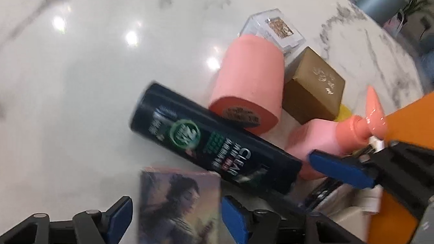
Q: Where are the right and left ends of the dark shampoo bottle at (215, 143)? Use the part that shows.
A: (291, 187) and (137, 102)
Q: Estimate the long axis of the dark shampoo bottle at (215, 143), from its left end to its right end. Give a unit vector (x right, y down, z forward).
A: x=0.86, y=0.48, z=0.14
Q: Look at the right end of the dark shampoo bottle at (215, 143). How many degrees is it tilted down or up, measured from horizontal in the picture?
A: down by 29°
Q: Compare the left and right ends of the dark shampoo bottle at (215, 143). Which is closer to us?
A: the left end
